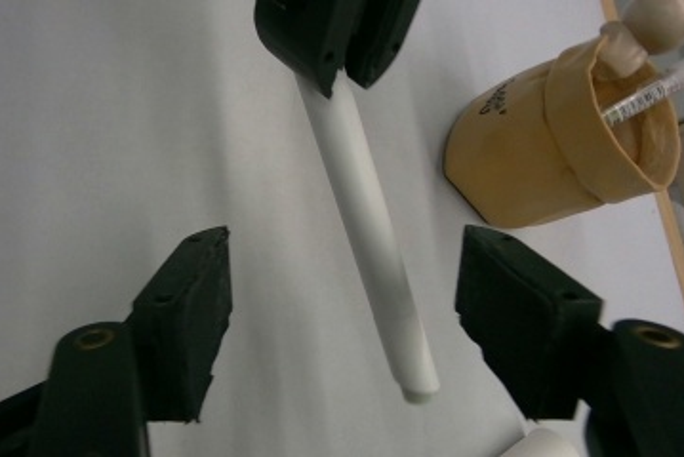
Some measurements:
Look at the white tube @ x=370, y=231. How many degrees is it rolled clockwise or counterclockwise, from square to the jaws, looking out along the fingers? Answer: 18° CCW.
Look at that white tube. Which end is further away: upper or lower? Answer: Lower.
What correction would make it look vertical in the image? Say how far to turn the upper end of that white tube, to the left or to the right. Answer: Turn it 17° right.
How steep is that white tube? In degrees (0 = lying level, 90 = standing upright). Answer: 13°.
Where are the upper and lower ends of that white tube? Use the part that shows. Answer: x=320, y=67 and x=421, y=401
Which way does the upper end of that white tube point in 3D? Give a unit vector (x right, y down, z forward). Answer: x=-0.29, y=-0.93, z=-0.21
